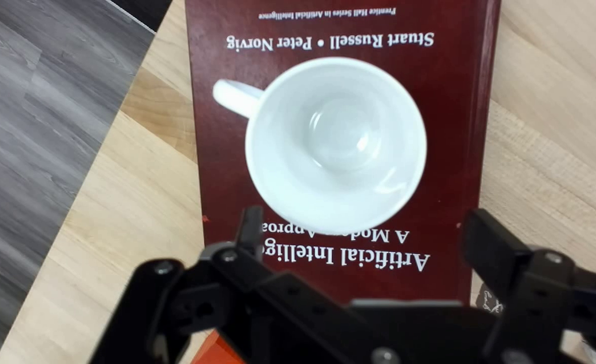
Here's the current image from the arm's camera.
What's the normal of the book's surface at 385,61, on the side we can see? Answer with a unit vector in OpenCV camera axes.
(-0.16, 0.21, -0.96)
